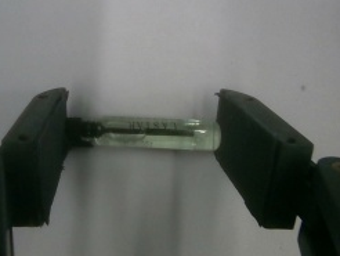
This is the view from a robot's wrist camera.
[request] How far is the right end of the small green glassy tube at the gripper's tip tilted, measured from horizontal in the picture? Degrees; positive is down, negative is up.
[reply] 2
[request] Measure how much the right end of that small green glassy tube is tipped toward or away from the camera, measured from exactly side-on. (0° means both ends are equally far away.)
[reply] away from the camera by 3°
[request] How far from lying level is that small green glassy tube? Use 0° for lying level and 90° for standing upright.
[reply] 2°
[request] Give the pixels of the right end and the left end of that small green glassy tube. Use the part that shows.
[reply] [220, 135] and [82, 131]
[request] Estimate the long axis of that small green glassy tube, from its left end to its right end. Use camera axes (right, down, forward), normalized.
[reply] [0.99, 0.02, 0.12]
